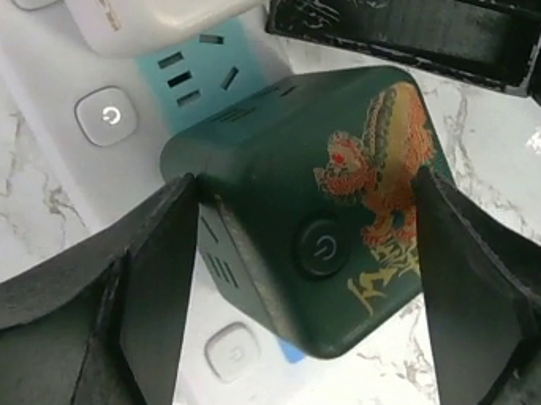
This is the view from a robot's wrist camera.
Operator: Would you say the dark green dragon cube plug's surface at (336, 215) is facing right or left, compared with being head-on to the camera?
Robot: right
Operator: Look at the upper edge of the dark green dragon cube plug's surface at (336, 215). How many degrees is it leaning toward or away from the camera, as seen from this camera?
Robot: 7° toward
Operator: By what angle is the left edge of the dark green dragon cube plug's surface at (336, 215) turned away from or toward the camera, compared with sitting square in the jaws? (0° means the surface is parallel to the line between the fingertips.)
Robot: 25° toward
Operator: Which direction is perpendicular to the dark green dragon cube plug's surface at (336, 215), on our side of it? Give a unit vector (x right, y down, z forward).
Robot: x=0.37, y=0.09, z=-0.93
